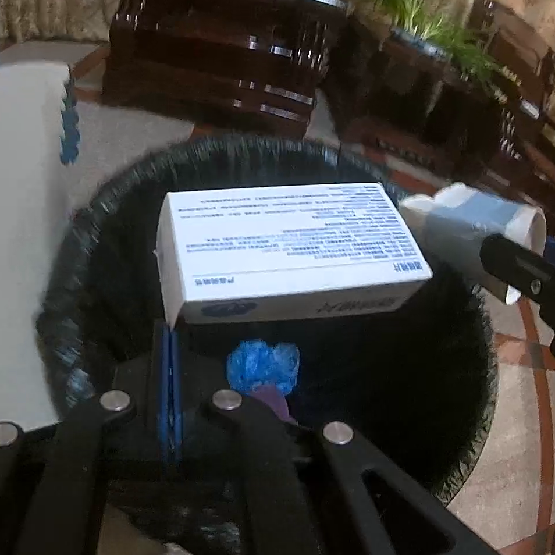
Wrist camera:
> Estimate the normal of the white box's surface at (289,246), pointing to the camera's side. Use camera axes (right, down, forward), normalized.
[0.24, -0.57, -0.78]
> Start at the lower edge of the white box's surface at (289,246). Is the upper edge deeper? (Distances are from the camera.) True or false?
True.
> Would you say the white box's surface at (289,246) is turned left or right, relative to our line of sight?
Right.
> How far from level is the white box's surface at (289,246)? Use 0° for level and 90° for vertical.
4 degrees.
